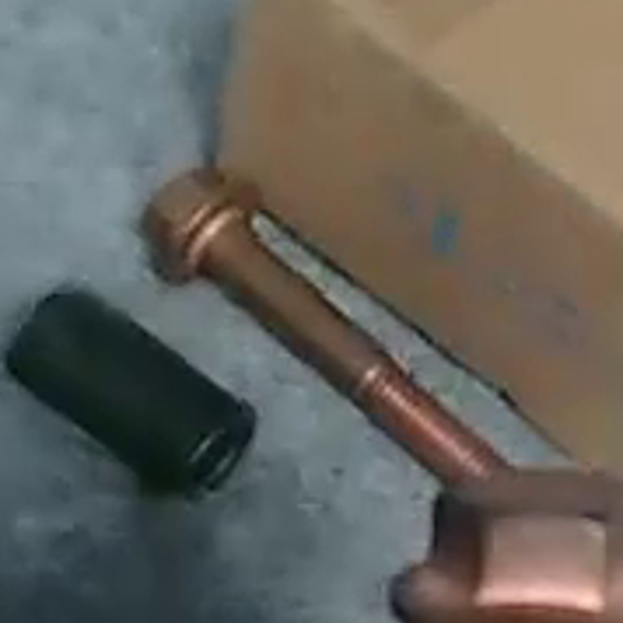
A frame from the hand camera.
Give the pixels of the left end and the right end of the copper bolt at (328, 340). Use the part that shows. (161, 188) and (486, 484)
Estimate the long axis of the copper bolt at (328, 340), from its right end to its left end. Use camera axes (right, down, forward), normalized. (-0.70, -0.65, 0.28)
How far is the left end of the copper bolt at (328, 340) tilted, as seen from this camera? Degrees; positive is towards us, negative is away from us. -16
